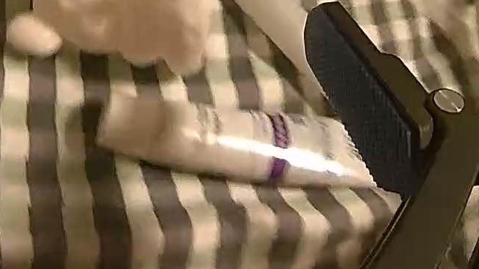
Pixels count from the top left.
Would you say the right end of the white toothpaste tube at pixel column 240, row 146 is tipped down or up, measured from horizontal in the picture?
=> Down
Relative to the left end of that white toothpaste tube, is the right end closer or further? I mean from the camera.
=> Further
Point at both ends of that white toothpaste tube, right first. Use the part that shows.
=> column 379, row 159 and column 102, row 117
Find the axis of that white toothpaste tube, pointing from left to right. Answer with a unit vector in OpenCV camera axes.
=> [0.90, 0.19, 0.39]
